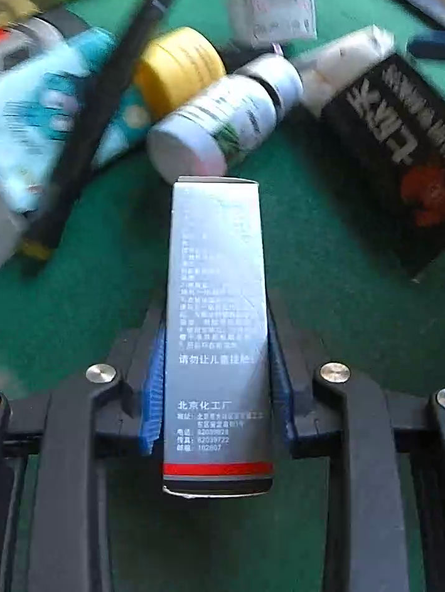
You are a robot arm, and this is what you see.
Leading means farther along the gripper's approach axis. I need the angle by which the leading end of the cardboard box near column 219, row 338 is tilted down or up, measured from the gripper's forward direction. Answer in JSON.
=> {"direction": "up", "degrees": 42}
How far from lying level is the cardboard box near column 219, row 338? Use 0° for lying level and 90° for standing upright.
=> 2 degrees.
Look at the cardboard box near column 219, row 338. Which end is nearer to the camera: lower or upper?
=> The lower end.
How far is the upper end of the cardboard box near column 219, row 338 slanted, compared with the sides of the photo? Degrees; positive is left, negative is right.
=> 0
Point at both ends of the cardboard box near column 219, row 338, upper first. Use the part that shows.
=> column 218, row 177 and column 218, row 497
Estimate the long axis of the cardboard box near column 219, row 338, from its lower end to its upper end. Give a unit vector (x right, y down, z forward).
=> [0.00, -0.95, 0.31]
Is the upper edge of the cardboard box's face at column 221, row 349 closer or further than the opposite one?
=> Further.
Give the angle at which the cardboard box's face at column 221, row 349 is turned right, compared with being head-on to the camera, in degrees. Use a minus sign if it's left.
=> 3
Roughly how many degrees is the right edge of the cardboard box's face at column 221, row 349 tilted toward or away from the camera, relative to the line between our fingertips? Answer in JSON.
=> {"direction": "away", "degrees": 1}
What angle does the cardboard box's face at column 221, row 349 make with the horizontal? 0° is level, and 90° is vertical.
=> 2 degrees.
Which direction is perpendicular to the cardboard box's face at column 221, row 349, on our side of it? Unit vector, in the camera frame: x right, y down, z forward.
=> [0.05, -0.30, -0.95]
